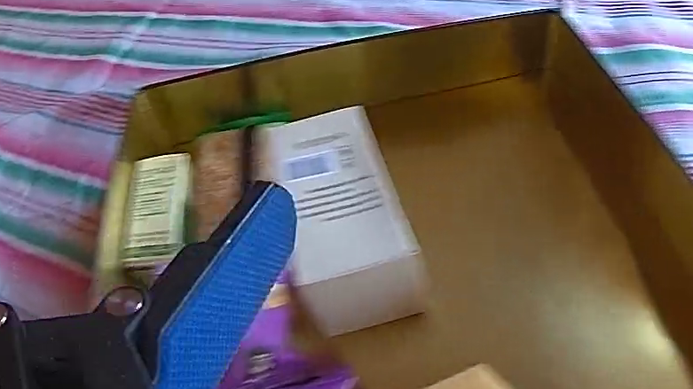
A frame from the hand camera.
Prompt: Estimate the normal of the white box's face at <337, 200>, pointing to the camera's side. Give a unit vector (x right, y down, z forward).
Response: (-0.18, -0.62, -0.76)

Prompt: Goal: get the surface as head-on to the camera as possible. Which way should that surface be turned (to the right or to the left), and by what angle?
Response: turn it 14° right

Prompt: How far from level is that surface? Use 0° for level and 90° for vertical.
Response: 2°

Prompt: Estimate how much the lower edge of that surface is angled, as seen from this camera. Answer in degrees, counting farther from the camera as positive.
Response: -39

